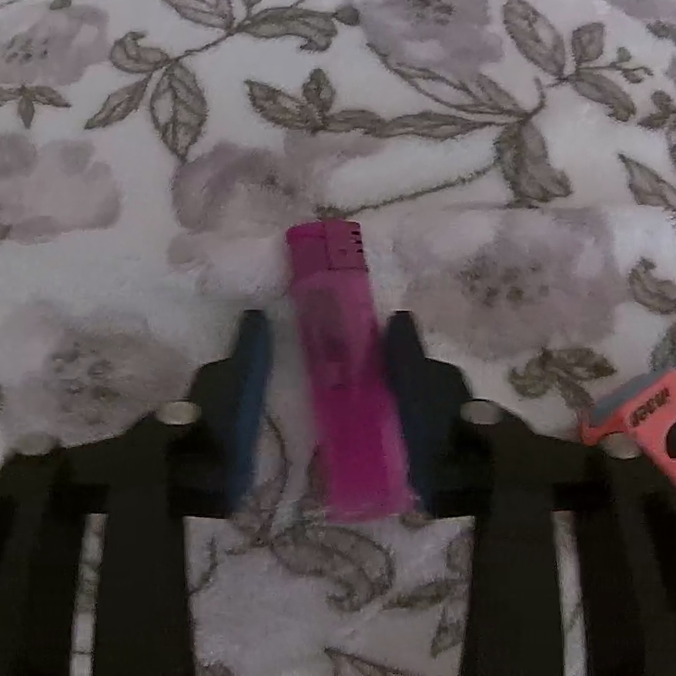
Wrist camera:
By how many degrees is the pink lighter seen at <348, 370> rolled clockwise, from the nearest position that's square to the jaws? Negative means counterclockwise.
-12
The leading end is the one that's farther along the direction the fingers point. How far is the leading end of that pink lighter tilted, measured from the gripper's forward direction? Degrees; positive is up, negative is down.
49
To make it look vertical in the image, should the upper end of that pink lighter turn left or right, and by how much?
turn it 10 degrees right
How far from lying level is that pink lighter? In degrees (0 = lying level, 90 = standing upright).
0 degrees
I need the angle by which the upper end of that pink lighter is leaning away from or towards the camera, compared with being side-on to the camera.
5 degrees away from the camera
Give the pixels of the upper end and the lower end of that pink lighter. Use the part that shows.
<323, 221> and <374, 518>
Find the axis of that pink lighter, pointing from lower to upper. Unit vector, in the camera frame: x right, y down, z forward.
(-0.16, -0.98, 0.15)
